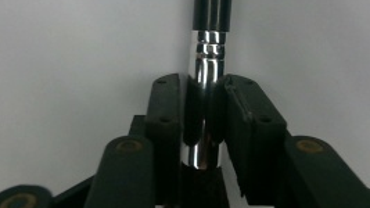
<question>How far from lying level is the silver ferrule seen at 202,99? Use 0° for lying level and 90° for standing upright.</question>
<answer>2°.</answer>
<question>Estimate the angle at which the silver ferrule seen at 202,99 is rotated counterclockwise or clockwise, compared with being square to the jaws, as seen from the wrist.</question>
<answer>Clockwise by 3°.</answer>
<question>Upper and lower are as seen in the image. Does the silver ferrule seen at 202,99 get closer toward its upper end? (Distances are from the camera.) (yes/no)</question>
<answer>Yes.</answer>
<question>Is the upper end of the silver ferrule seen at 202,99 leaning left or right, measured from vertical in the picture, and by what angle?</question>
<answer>Right by 4°.</answer>
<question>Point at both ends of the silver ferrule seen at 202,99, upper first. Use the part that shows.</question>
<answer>207,31 and 198,168</answer>
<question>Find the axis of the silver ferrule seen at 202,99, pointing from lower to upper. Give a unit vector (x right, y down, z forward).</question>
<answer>(0.06, -0.97, -0.24)</answer>
